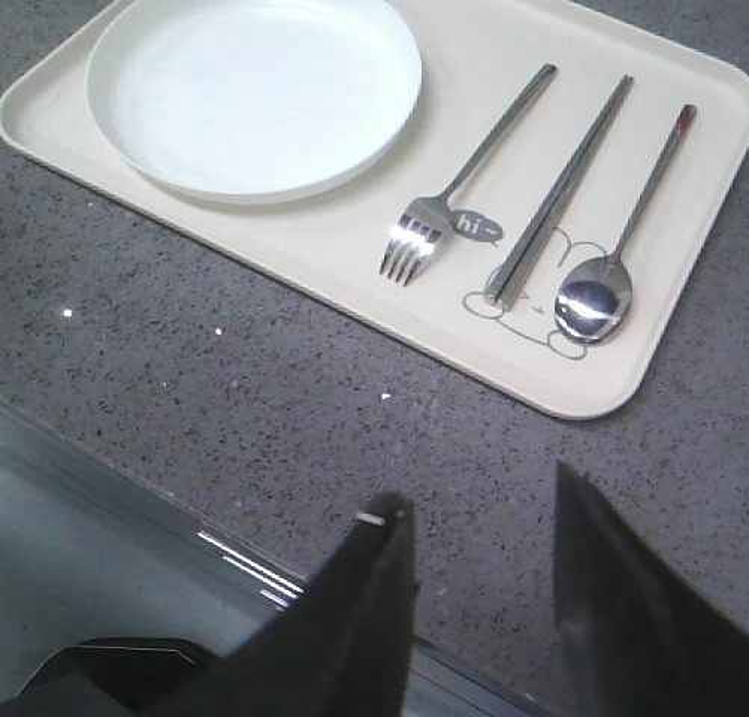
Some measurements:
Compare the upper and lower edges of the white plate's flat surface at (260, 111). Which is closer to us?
The lower edge.
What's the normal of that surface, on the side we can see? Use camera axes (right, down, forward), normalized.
(-0.06, -0.47, -0.88)
